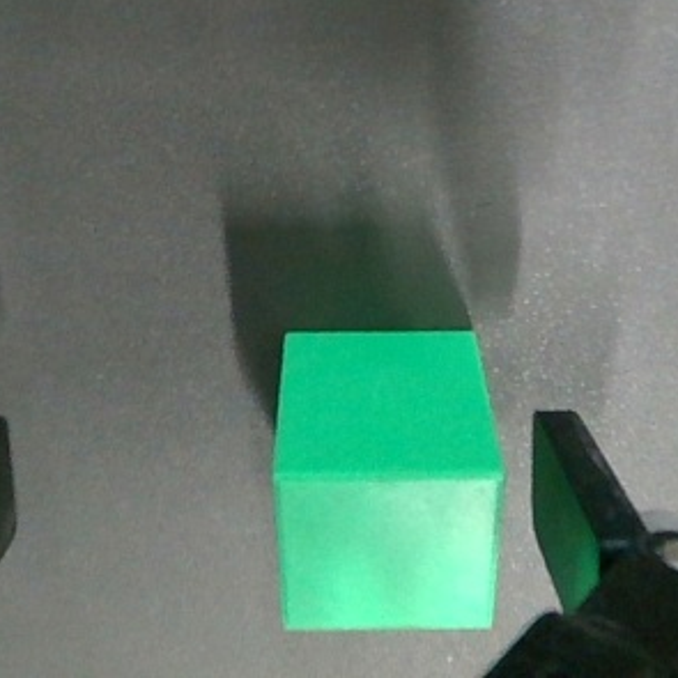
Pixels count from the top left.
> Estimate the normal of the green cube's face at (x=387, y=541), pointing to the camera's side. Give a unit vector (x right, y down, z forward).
x=0.00, y=0.54, z=-0.84
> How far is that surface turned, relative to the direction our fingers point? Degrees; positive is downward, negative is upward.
15
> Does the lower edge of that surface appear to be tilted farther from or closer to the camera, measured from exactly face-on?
farther from the camera
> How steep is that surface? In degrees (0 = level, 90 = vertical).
4°
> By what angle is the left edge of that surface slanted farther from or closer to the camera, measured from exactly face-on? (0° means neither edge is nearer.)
closer to the camera by 3°
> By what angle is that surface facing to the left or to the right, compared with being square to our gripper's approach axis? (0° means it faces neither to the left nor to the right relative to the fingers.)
to the left by 1°
